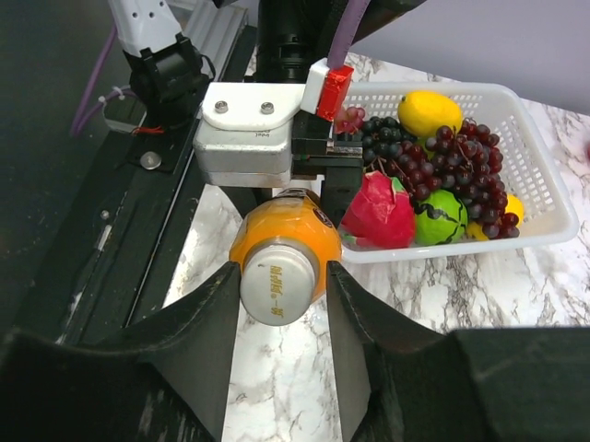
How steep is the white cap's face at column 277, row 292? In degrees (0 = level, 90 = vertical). 42 degrees
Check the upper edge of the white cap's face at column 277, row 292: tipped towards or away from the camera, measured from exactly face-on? towards the camera
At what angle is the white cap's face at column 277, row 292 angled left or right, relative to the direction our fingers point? 3 degrees left
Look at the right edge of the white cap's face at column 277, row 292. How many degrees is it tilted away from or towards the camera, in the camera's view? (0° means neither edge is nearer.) 6 degrees towards the camera
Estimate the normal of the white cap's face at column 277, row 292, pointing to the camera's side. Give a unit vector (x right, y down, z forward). (-0.05, 0.29, -0.96)
